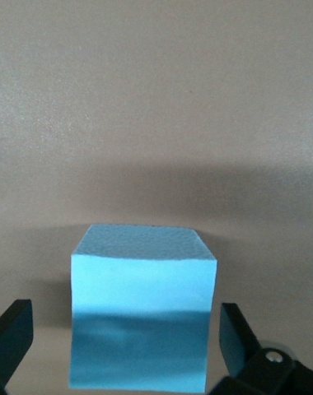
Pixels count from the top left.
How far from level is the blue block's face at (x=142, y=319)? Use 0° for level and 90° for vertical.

1 degree

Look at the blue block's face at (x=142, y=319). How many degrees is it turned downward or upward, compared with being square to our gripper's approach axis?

2 degrees down

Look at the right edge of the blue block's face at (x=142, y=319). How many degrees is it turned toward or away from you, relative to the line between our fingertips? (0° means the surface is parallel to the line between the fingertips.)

3 degrees away

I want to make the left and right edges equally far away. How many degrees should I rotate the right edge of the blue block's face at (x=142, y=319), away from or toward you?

Turn it 2 degrees toward me

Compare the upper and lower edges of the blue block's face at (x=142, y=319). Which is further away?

Lower

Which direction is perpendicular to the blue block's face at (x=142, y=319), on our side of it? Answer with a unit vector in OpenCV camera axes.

(0.07, 0.10, -0.99)

